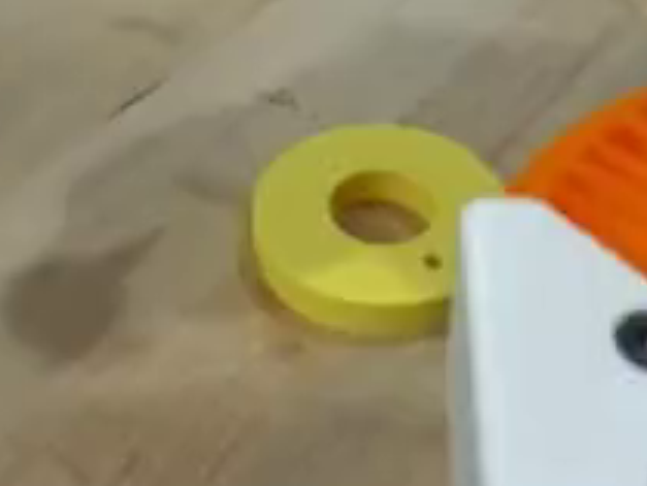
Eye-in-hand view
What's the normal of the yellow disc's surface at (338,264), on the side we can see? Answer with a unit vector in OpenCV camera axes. [-0.01, -0.70, -0.72]
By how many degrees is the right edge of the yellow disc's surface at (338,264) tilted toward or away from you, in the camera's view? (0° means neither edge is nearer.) 0 degrees.
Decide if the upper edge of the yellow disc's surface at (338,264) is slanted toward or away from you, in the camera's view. Away.
